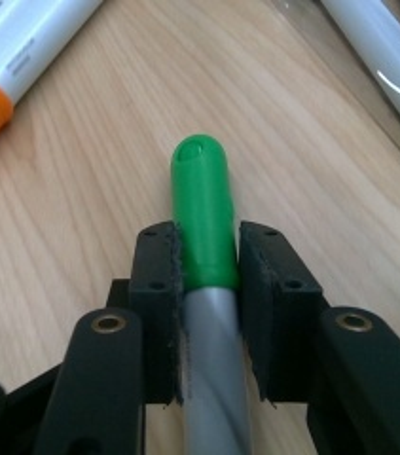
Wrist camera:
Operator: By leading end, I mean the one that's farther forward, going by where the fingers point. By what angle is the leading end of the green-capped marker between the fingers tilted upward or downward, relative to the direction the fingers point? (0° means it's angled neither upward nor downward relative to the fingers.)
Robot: 46° upward
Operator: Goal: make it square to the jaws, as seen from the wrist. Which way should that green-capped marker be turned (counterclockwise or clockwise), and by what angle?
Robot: Turn it 7° clockwise
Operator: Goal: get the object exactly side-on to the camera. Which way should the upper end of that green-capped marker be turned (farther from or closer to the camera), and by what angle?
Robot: Turn it 29° closer to the camera
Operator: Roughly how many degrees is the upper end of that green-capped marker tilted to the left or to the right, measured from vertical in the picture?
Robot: 8° to the left
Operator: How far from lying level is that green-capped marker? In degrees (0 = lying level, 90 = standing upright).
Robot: 1°
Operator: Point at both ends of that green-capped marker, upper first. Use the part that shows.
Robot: (x=194, y=135) and (x=216, y=291)
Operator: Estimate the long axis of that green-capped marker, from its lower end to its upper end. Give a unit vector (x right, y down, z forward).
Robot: (-0.12, -0.89, 0.44)
